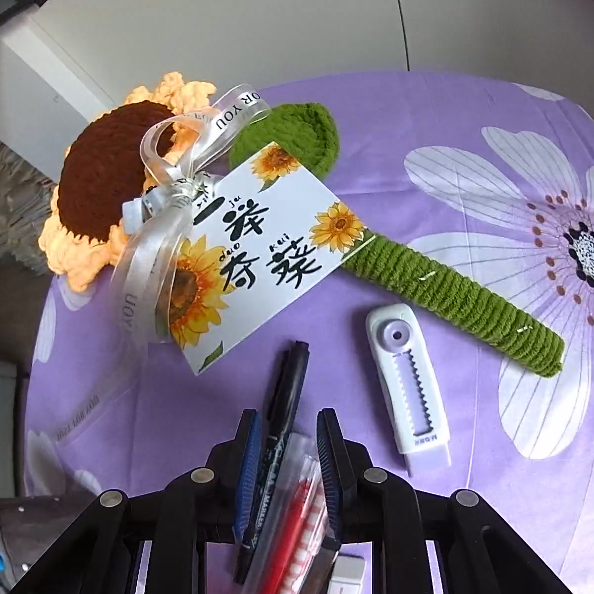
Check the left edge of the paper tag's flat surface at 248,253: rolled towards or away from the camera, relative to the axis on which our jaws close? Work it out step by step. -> Normal (right, down, forward): (-0.27, -0.25, -0.93)
Line between the fingertips: (1.00, 0.00, 0.02)
Result: Away
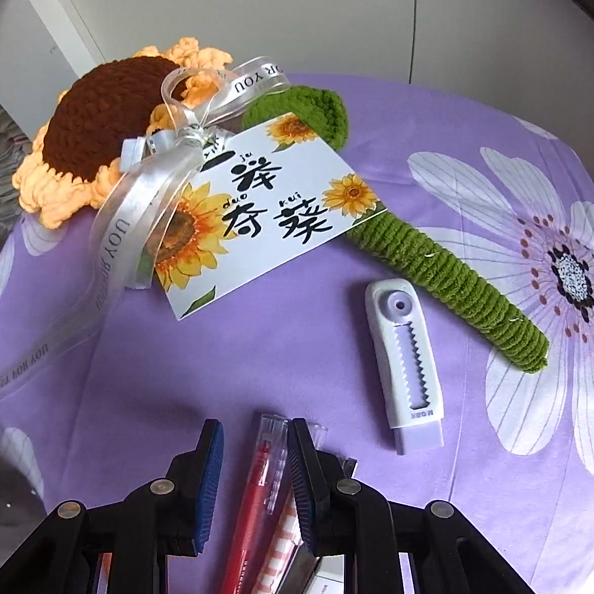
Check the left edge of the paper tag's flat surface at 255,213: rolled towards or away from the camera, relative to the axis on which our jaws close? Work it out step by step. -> Normal (right, down, forward): (-0.06, -0.32, -0.95)
Line between the fingertips: (0.99, 0.01, 0.13)
Result: Away
